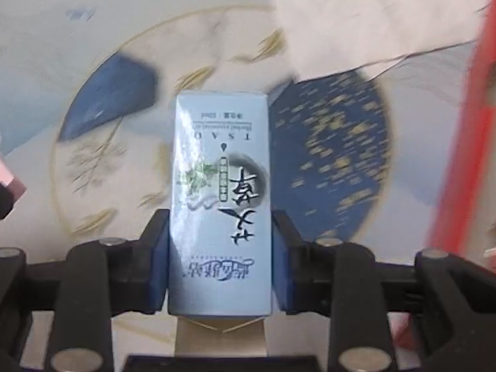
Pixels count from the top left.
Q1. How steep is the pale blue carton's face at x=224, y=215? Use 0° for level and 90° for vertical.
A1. 17°

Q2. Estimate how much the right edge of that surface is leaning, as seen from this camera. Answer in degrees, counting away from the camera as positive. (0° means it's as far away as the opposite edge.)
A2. 2

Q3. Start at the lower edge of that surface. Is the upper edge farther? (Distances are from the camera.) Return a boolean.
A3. true

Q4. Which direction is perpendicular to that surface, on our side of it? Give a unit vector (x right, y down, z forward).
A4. (0.07, -0.26, -0.96)

